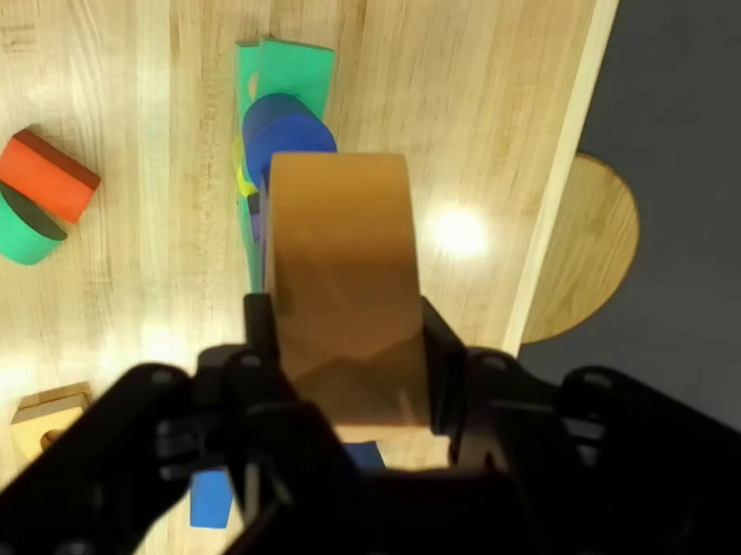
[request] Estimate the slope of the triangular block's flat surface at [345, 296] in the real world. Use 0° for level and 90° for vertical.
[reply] 50 degrees.
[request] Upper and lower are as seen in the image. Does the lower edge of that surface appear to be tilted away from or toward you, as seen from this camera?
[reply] Toward.
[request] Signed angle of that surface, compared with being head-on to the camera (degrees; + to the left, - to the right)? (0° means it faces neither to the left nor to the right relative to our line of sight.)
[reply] -9
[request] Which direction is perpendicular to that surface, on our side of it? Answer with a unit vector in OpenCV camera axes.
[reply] x=0.18, y=-0.41, z=-0.89
